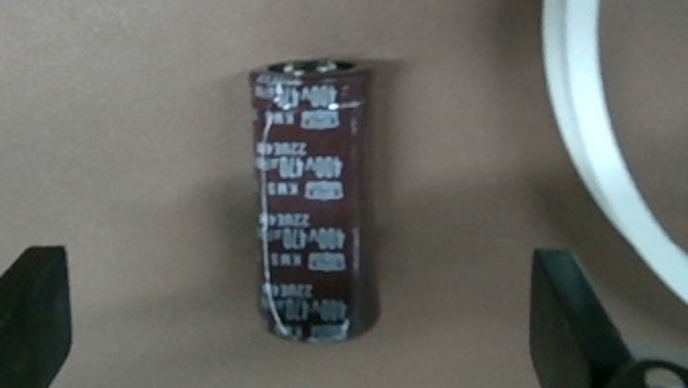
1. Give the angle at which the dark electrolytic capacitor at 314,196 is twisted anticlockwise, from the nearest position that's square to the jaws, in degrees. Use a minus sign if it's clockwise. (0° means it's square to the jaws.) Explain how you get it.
Ends: upper 306,61; lower 324,341
Axis, lower to upper (right, down, forward): (-0.06, -0.95, -0.30)
Fingers: (0.01, -0.33, 0.94)
Result: 2
